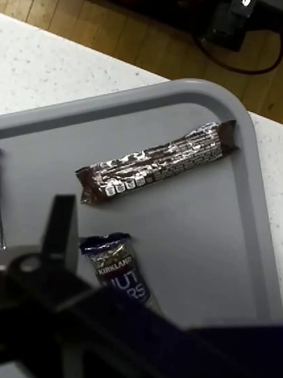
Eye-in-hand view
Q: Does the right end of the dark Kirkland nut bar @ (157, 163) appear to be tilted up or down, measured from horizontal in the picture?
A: up
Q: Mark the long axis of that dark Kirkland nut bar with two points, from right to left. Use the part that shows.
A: (239, 132) and (78, 192)
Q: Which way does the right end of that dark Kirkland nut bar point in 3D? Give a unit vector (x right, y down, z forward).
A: [0.94, -0.35, -0.01]
